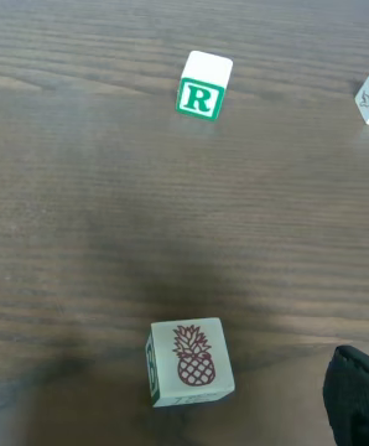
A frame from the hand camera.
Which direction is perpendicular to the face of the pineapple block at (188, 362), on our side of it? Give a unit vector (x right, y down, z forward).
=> x=0.17, y=-0.51, z=-0.84
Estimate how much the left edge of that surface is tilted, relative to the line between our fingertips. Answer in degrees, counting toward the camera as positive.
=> 4
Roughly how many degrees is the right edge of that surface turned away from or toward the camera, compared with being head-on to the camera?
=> 11 degrees away.
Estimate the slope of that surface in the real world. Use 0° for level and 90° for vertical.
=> 2 degrees.
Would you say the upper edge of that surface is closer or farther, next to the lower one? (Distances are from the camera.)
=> Farther.
